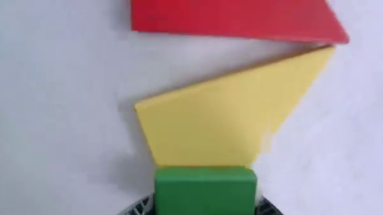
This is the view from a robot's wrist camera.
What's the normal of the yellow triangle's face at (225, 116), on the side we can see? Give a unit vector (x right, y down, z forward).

[0.04, 0.31, -0.95]

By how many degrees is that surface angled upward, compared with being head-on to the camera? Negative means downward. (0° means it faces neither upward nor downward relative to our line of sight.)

-20

